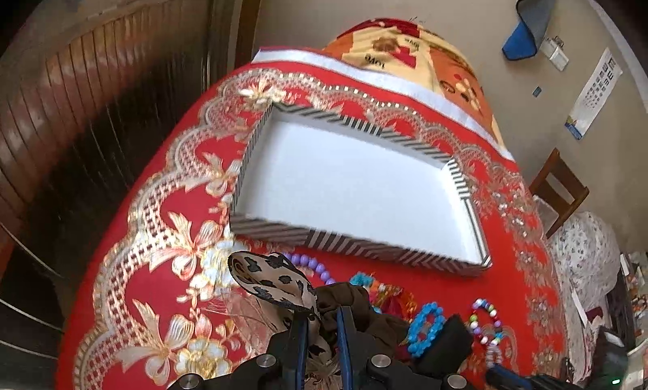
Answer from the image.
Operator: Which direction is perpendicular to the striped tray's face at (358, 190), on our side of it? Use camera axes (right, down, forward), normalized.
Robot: [0.27, -0.62, -0.73]
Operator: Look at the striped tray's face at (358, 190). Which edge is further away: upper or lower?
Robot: The upper edge.
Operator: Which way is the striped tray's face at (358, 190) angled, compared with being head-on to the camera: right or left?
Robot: Right.
